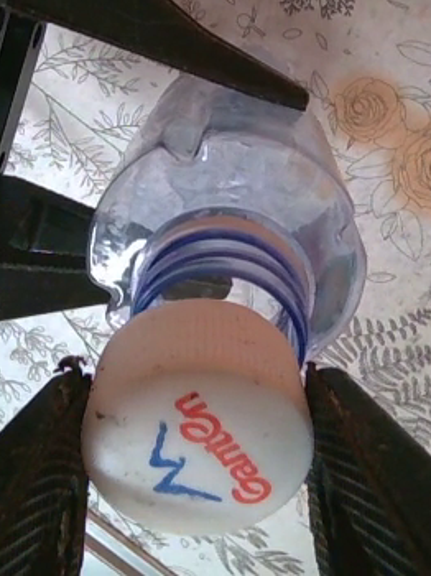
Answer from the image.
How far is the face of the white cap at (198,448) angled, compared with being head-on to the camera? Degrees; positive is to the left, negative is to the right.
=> -4
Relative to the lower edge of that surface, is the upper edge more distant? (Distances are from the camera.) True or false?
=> false
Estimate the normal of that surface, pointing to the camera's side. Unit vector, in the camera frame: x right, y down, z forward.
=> (0.08, 0.45, -0.89)
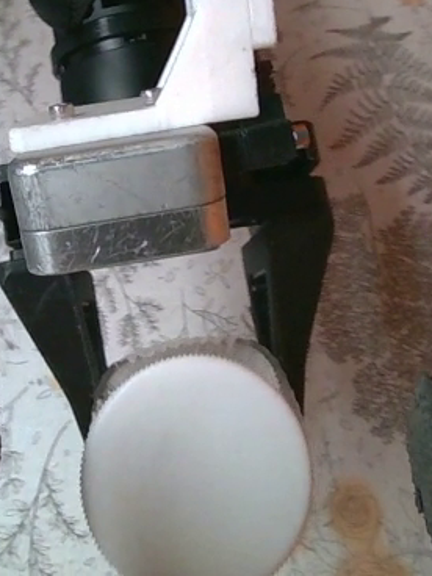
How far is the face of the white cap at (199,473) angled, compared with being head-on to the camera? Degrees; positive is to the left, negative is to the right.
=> -2
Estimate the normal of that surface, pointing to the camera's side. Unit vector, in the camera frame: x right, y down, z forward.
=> (0.05, -0.04, -1.00)
